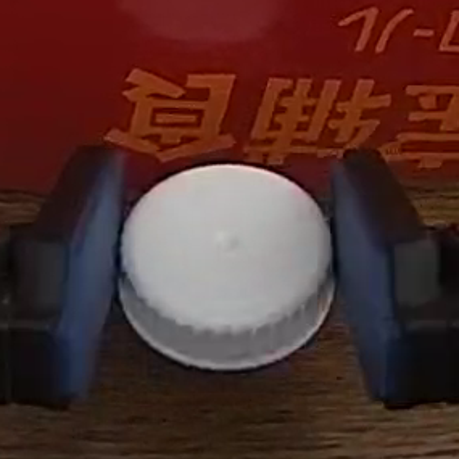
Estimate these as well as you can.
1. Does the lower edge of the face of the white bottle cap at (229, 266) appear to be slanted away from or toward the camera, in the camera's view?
Toward the camera
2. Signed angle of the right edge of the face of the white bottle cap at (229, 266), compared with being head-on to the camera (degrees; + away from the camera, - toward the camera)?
0
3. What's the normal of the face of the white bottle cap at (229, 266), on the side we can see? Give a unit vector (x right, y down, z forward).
[0.01, -0.39, -0.92]
